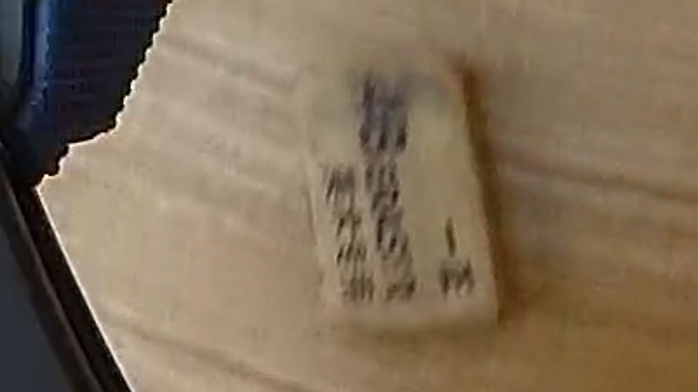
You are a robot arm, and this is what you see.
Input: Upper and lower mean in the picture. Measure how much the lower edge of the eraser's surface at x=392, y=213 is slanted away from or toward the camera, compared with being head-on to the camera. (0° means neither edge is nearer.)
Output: Toward by 2°
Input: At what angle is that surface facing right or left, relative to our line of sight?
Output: Left by 14°
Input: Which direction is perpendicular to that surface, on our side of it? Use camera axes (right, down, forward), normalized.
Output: [-0.27, -0.05, -0.96]
